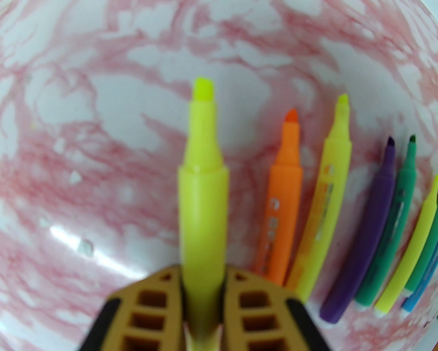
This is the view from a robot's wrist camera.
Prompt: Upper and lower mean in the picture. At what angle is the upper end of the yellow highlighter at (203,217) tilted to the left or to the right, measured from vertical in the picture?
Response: 0 degrees

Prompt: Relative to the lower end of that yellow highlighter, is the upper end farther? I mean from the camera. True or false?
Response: False

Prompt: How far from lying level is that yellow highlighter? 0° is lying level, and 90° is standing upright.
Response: 4 degrees

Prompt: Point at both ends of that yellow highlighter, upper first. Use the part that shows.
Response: (203,77) and (203,350)

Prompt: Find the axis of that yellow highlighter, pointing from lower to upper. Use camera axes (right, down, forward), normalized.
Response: [0.01, -0.99, -0.12]

